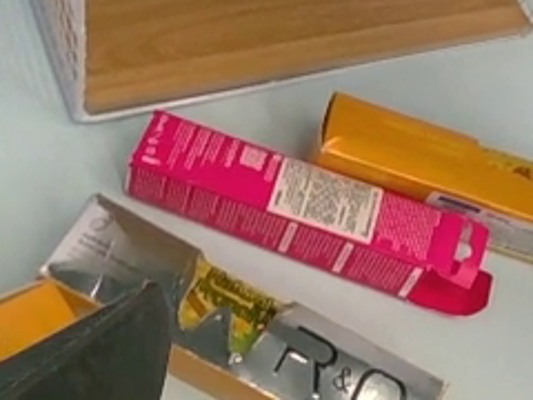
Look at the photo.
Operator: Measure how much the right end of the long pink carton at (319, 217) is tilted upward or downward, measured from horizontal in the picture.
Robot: 21° down
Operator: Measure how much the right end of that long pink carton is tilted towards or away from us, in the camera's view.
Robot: 4° away
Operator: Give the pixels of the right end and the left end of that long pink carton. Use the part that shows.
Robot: (494, 285) and (137, 145)
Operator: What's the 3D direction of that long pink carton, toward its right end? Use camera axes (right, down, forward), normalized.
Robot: [0.93, 0.37, 0.01]
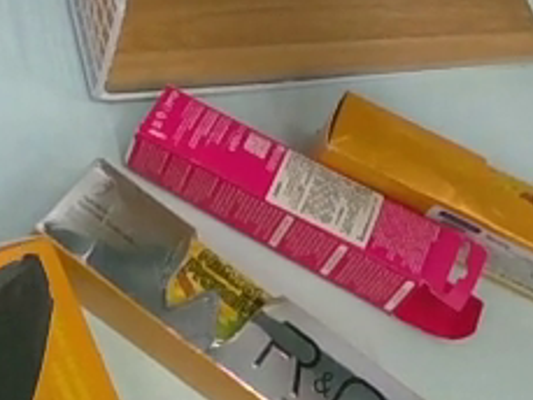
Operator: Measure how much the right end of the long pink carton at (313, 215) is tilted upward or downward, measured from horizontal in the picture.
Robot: 28° down
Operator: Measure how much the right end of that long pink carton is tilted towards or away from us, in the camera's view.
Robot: 6° away
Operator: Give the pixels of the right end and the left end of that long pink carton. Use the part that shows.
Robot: (486, 307) and (142, 122)
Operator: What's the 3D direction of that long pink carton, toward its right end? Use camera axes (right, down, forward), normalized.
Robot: [0.88, 0.47, 0.04]
